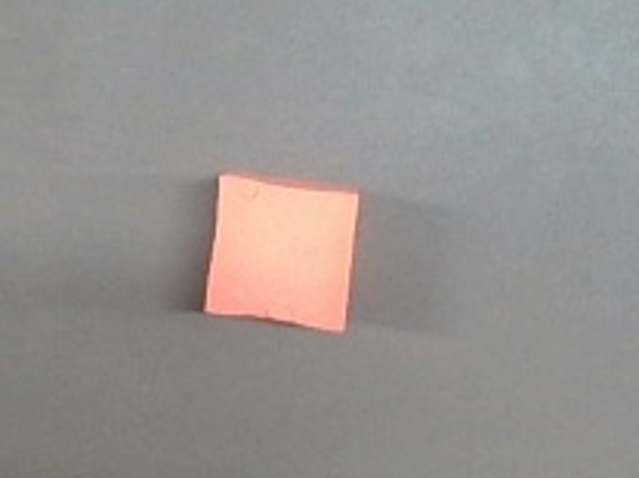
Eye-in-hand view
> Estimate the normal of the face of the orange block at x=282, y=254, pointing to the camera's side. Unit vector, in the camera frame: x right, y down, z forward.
[-0.07, -0.02, -1.00]
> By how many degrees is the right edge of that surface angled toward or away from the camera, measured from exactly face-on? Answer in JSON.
{"direction": "toward", "degrees": 6}
